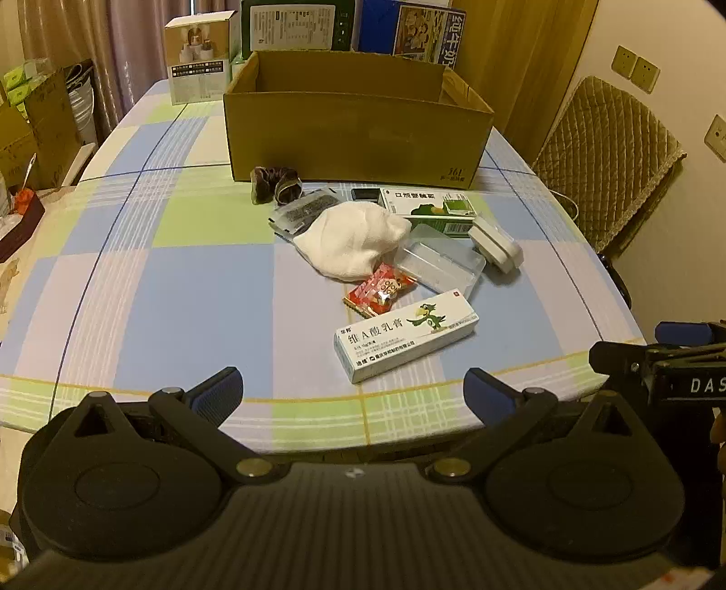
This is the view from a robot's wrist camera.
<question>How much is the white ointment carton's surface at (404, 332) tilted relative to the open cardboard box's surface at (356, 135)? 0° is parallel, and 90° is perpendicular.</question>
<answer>89°</answer>
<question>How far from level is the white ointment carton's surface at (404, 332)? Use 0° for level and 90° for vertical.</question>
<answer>0°</answer>
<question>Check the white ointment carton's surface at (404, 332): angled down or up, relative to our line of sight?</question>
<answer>up</answer>
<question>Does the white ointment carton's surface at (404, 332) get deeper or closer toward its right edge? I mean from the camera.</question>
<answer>deeper</answer>
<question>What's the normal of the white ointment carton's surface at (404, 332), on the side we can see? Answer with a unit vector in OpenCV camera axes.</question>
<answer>[0.13, -0.58, -0.80]</answer>
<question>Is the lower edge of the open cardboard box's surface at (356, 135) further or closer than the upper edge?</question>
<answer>further</answer>
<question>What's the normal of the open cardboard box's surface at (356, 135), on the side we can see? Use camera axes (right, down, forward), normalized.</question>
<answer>[0.09, 0.83, -0.56]</answer>
